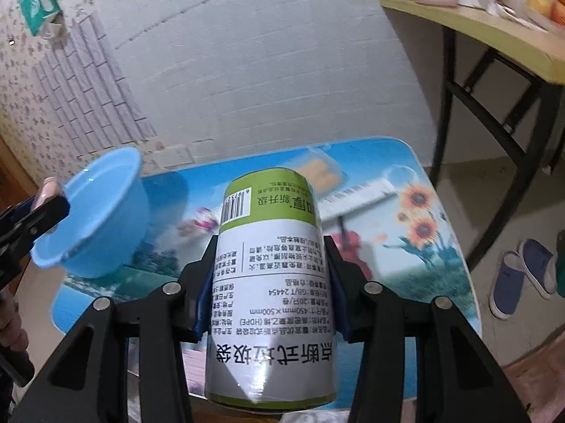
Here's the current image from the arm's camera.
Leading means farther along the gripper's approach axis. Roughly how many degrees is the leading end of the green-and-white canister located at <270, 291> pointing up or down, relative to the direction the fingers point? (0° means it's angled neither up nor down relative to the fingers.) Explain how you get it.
Ends: upper <271, 168>; lower <269, 411>
Axis, lower to upper (right, down, forward): [-0.02, -0.85, 0.53]
Fingers: [-0.05, -0.39, 0.92]
Result: Up by 35°.
